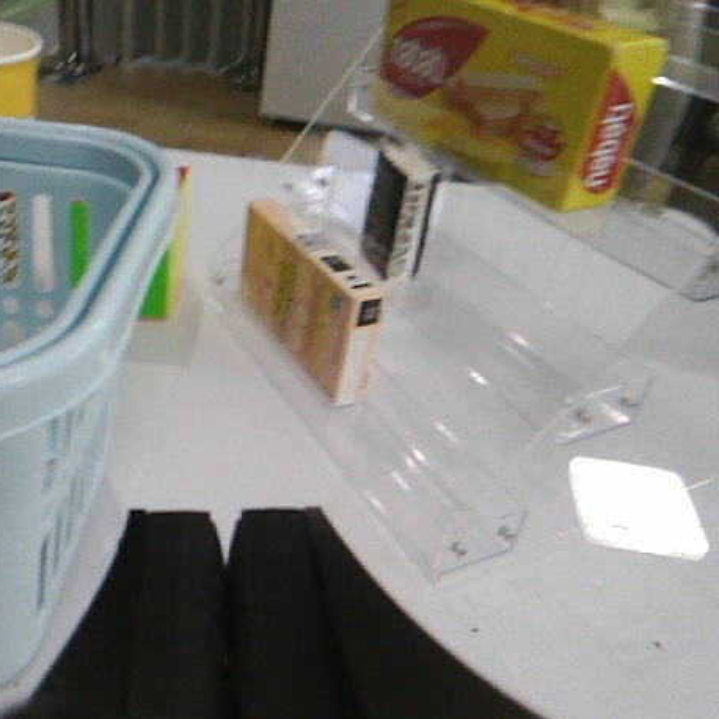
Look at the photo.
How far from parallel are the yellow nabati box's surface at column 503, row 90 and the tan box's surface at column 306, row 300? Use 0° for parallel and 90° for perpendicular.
3 degrees
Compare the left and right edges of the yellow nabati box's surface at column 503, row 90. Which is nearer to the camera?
right
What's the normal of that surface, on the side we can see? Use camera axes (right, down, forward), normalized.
(-0.81, 0.20, -0.55)
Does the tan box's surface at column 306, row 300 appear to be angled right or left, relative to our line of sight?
left
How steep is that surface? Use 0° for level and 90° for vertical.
88 degrees
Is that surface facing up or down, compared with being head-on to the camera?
down
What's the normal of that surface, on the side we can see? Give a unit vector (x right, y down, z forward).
(-0.83, 0.15, -0.53)
